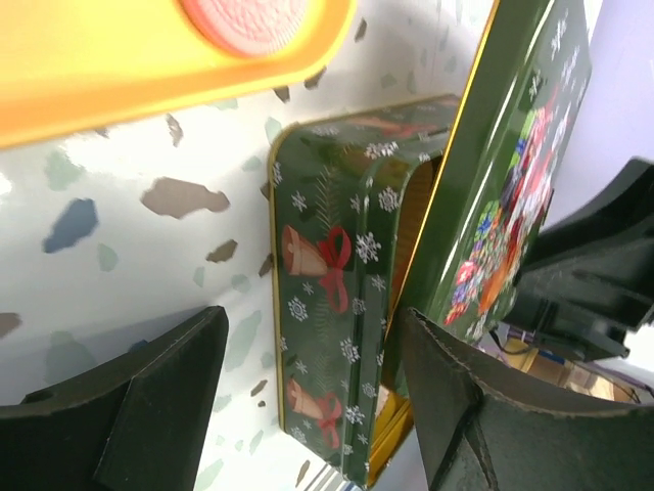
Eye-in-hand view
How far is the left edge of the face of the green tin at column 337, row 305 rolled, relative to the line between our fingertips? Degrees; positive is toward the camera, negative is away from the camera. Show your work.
Normal (right, down, forward): [-0.66, 0.35, -0.67]
Line between the fingertips: [1.00, 0.00, 0.00]
Result: -41
